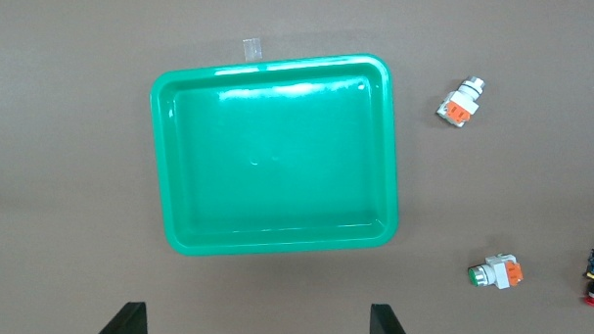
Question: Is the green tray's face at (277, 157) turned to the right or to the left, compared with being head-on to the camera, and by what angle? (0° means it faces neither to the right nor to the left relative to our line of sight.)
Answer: To the left by 5°.

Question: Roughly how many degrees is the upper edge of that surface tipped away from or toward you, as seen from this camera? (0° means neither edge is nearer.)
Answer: Toward me by 5°.

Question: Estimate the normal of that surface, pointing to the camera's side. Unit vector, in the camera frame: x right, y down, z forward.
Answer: [-0.03, 0.11, -0.99]

